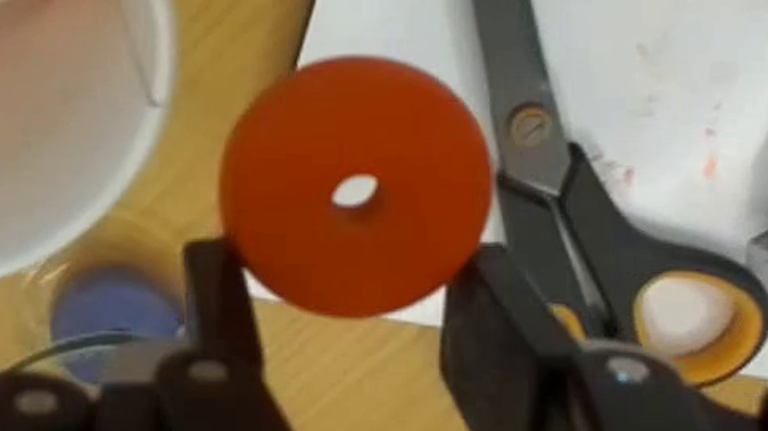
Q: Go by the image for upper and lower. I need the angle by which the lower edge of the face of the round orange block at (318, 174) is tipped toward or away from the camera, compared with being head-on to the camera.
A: 9° away.
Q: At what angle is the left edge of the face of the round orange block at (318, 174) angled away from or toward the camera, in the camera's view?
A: 4° toward.
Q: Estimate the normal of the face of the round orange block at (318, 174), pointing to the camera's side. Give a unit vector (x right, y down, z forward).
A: (0.13, 0.19, -0.97)
